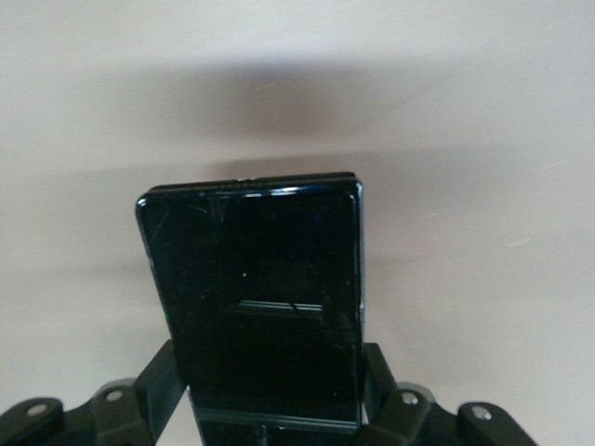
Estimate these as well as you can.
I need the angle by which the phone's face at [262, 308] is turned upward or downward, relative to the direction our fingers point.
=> 15° down
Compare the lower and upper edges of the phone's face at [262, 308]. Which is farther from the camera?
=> lower
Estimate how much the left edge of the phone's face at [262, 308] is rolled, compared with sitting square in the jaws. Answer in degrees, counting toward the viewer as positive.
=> -5
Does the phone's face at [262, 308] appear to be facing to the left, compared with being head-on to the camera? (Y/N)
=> Y
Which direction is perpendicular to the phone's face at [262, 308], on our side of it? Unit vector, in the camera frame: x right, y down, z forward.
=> (-0.08, 0.37, -0.93)
